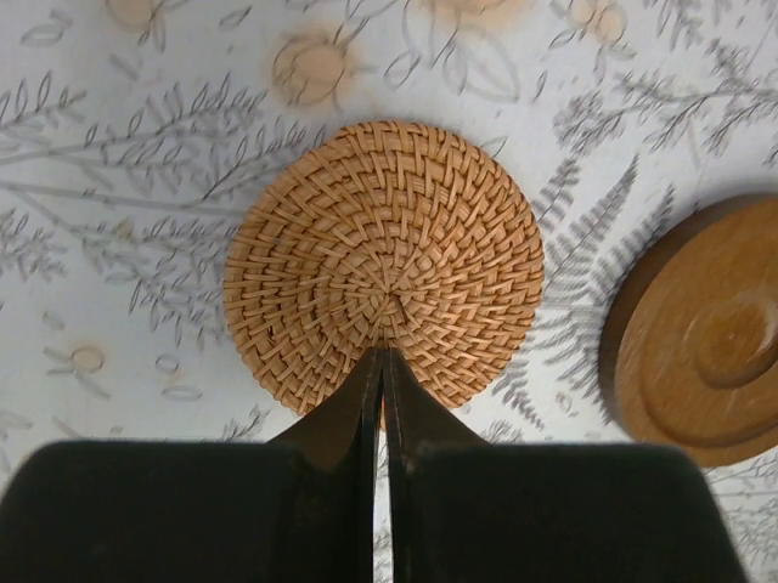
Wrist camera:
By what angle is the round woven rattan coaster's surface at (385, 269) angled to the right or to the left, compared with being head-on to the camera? 10° to the right
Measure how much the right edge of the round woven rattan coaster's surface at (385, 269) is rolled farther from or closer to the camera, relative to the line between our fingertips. 10° farther from the camera
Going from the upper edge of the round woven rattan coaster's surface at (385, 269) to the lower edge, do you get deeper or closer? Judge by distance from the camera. Deeper
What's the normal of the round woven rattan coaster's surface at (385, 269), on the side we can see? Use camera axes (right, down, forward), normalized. [0.17, 0.24, -0.95]
